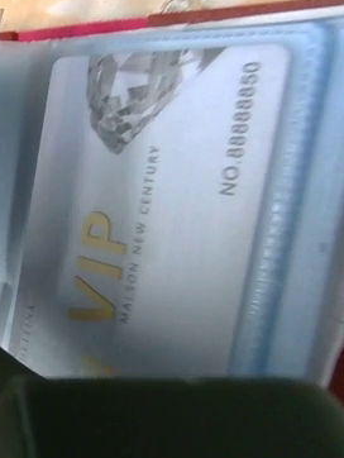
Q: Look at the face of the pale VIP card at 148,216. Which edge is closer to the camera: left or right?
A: Right.
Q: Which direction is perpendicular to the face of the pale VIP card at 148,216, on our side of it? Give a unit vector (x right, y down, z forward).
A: [-0.55, -0.04, -0.83]
